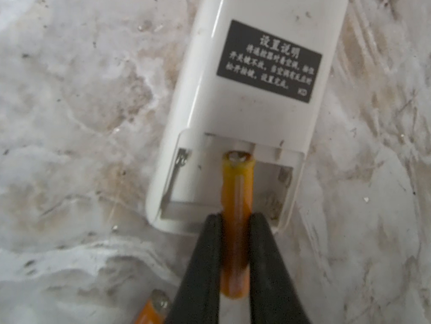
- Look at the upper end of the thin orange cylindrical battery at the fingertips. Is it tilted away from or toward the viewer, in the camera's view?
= Toward the viewer.
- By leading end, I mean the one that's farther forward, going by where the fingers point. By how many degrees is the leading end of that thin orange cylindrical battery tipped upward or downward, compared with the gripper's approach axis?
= 62 degrees upward.
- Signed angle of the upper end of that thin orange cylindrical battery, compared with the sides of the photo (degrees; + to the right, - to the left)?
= 2
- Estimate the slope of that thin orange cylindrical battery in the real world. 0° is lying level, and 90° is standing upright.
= 8 degrees.
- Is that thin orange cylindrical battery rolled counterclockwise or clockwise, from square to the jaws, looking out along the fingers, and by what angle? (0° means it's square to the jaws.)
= 3 degrees clockwise.
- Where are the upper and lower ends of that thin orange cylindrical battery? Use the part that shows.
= 238,151 and 233,298
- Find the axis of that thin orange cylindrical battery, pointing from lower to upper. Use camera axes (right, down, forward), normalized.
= x=0.03, y=-0.96, z=-0.28
